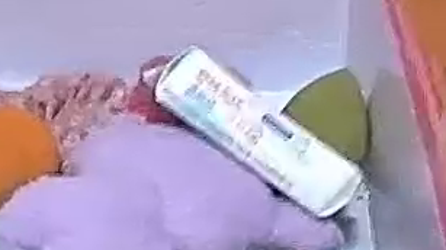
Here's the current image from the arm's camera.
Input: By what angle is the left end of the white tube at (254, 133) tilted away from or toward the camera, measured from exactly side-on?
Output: 5° away from the camera.
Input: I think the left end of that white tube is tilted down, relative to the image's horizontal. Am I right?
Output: No.
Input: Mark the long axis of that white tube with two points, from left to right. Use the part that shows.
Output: (153, 57) and (357, 208)
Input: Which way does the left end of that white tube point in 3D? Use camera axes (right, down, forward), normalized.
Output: x=-0.80, y=-0.59, z=0.12
